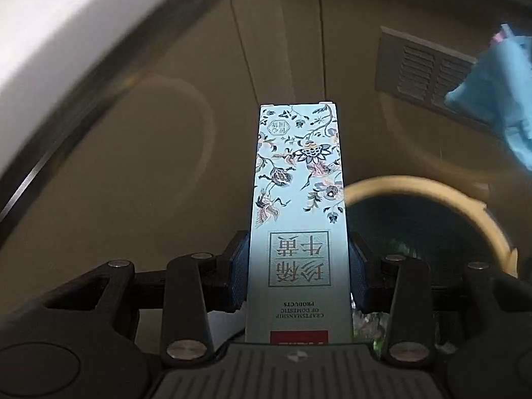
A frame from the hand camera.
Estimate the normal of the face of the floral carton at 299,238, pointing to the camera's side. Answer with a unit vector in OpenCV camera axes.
[-0.10, -0.55, -0.83]
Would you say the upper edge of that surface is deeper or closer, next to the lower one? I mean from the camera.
deeper
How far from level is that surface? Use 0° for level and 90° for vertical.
8°
